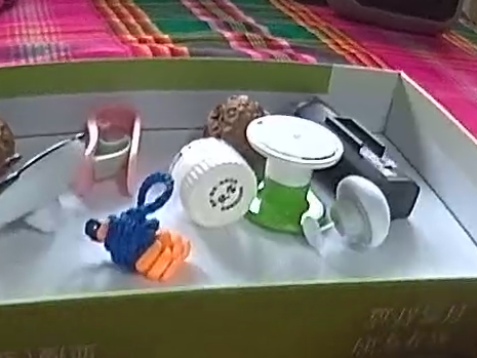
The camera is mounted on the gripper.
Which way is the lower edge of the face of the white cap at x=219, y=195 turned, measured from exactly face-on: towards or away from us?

away

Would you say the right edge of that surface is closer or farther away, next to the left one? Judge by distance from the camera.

farther away

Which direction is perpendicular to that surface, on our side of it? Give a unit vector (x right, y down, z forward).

(0.42, 0.45, -0.79)

